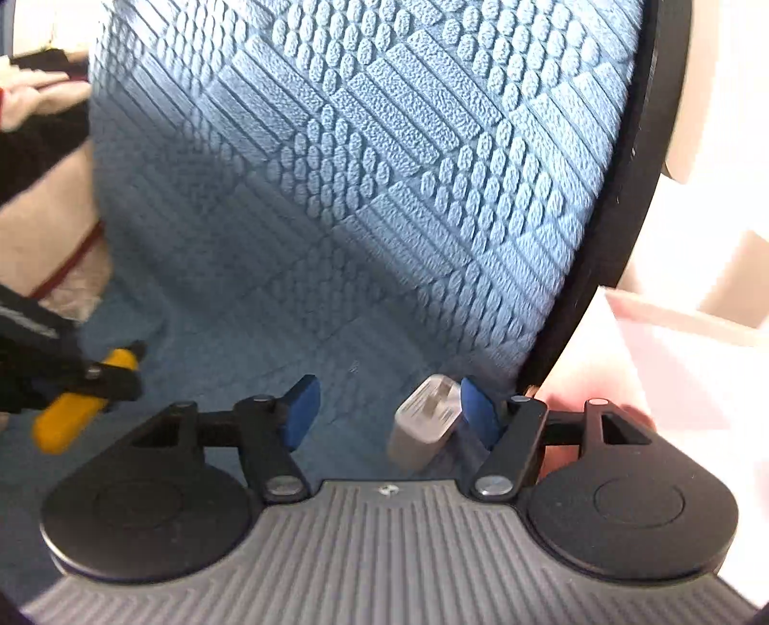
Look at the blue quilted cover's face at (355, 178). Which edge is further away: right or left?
left
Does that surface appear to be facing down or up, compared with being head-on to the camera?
down
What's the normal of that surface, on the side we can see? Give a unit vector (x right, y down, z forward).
[-0.20, 0.56, -0.81]
